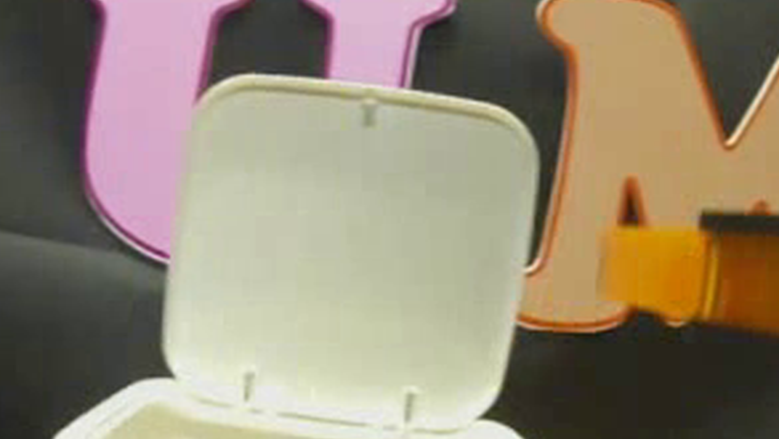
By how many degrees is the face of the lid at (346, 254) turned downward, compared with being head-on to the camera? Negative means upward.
10
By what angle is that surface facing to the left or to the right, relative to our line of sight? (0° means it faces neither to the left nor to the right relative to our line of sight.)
1 deg to the right
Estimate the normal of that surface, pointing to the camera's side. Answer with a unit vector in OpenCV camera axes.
x=0.06, y=0.12, z=-0.99
